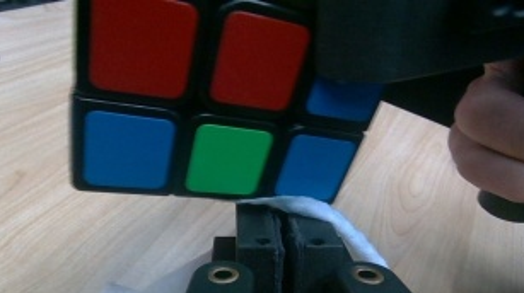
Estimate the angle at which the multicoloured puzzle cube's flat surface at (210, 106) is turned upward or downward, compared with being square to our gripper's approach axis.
21° down
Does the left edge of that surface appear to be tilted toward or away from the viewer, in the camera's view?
toward
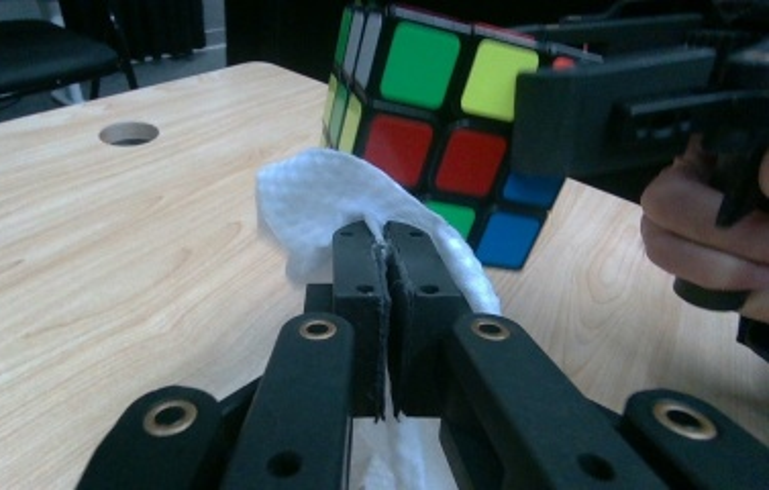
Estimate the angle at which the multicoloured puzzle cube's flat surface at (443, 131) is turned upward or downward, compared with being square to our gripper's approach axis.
12° down
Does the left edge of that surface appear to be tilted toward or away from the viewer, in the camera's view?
toward
